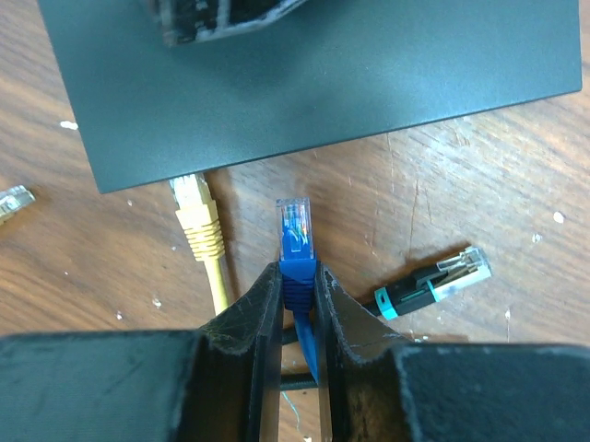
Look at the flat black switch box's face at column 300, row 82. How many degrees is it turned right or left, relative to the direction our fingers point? 10 degrees left.
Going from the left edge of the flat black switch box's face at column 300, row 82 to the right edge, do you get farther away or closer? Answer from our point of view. Closer.
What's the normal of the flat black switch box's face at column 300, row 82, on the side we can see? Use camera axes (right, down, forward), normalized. x=-0.16, y=0.21, z=-0.96
